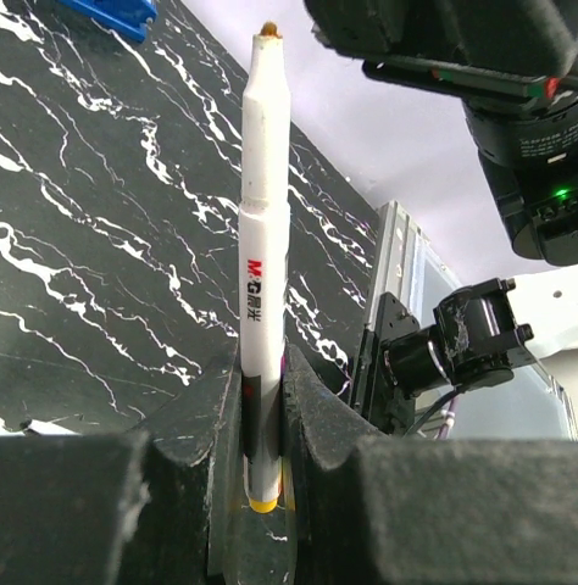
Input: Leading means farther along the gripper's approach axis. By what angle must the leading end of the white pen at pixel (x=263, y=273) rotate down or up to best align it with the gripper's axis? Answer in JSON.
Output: {"turn": "down", "degrees": 70}
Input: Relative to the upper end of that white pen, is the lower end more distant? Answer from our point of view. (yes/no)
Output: yes
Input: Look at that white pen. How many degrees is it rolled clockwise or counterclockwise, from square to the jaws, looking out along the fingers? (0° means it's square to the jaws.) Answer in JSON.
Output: {"direction": "clockwise", "degrees": 1}
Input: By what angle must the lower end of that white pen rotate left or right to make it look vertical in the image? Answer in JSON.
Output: {"turn": "right", "degrees": 1}
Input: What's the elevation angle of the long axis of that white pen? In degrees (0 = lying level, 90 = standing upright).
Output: 42°
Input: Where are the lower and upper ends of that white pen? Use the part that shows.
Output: (x=259, y=512) and (x=267, y=23)
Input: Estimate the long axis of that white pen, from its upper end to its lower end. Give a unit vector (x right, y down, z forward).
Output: (-0.04, 0.87, 0.49)
